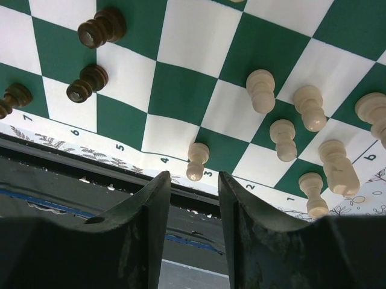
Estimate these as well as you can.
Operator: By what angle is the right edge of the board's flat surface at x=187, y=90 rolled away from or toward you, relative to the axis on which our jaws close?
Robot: 8° toward me.
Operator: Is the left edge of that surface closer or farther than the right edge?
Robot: Farther.
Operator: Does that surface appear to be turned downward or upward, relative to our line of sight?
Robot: Downward.
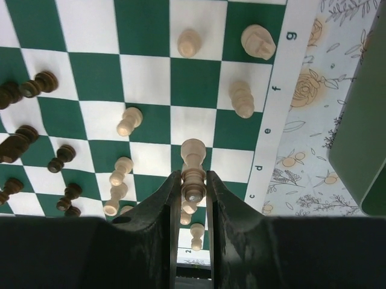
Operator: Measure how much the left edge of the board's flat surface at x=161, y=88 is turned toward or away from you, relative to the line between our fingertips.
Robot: 3° away from me.
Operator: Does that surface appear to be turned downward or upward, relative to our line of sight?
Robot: Downward.
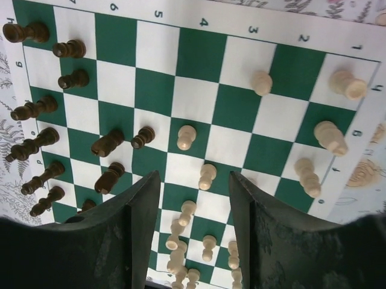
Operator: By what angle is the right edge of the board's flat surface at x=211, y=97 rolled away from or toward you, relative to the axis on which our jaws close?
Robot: 11° toward me.
